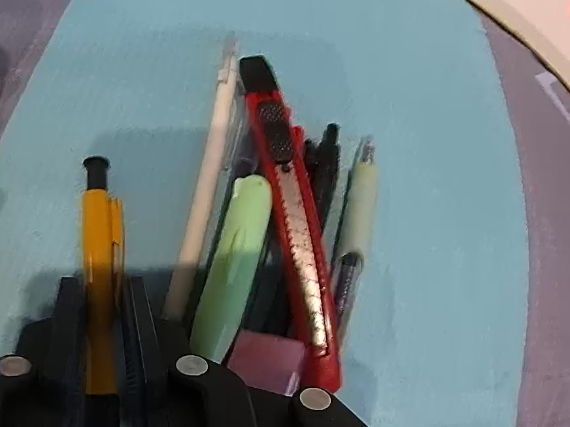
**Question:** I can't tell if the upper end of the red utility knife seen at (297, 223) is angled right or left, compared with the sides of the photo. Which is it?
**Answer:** Left.

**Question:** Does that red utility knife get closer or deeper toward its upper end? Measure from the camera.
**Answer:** Deeper.

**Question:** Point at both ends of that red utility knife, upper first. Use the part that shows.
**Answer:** (248, 56) and (323, 394)

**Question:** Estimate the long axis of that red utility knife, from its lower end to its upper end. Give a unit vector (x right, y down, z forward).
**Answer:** x=-0.23, y=-0.94, z=0.27

